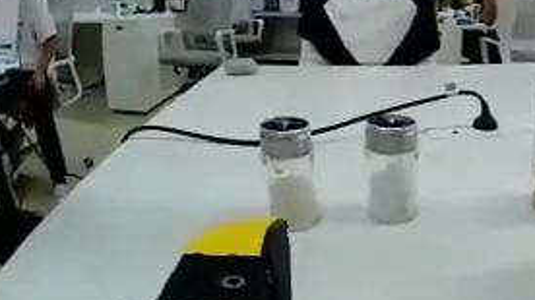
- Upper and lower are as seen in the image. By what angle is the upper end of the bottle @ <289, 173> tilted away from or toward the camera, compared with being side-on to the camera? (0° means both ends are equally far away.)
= Toward the camera by 22°.
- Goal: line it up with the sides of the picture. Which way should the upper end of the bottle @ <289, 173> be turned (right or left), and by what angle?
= Turn it right by 7°.
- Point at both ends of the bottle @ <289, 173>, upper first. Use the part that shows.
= <283, 116> and <297, 228>
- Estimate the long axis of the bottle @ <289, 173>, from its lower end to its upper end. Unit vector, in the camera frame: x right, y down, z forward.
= (-0.08, -0.94, -0.32)
